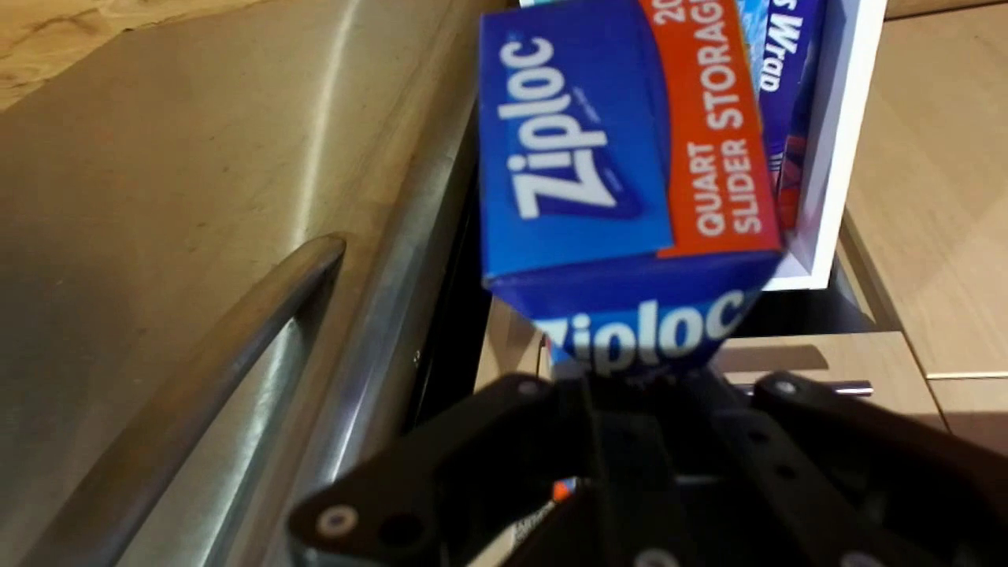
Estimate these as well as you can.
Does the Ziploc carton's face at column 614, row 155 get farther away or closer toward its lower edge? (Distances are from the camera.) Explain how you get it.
Normal (right, down, forward): x=-0.08, y=-0.32, z=-0.94
Result: Closer.
